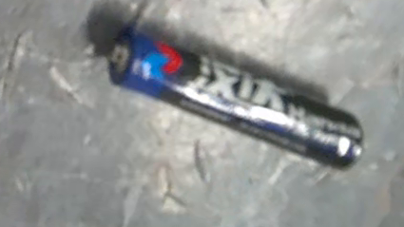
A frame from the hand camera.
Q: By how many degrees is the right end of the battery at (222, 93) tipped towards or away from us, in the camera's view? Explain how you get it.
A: Ends: right (361, 148); left (107, 46)
Axis, left to right (right, down, forward): [0.83, 0.27, 0.49]
Result: Away by 31 degrees.
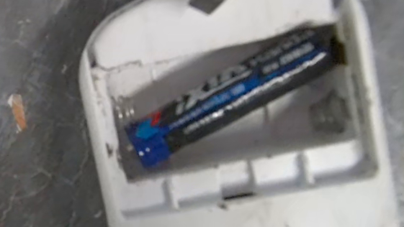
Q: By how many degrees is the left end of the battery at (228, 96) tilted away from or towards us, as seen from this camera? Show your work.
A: Ends: left (134, 150); right (338, 33)
Axis, right to left (right, down, forward): [-0.87, 0.50, 0.00]
Result: Towards by 4 degrees.
